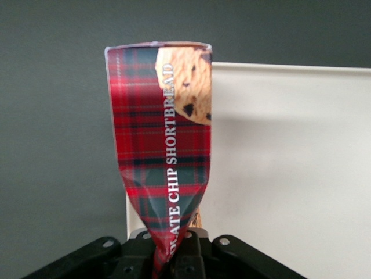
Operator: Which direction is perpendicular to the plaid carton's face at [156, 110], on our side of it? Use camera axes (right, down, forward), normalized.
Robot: (0.04, 0.17, -0.99)
